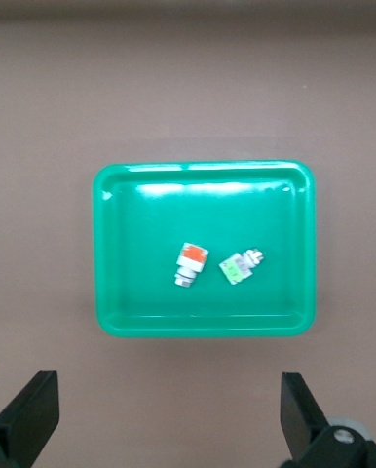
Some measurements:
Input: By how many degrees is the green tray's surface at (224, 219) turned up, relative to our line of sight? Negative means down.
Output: -2
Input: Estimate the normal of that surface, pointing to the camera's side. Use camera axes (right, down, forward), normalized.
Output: x=-0.07, y=0.08, z=-0.99
